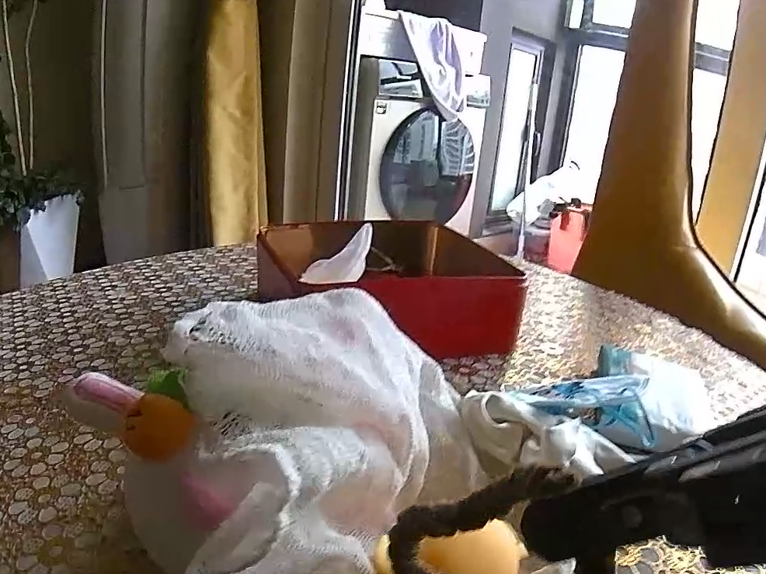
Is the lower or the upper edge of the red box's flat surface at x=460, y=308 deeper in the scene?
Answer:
The lower edge
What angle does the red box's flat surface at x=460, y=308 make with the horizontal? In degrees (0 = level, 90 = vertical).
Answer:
88 degrees
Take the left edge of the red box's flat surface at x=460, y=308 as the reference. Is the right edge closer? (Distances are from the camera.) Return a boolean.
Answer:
False
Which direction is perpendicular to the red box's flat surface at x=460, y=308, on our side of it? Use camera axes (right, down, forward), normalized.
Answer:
(0.37, 0.31, -0.88)
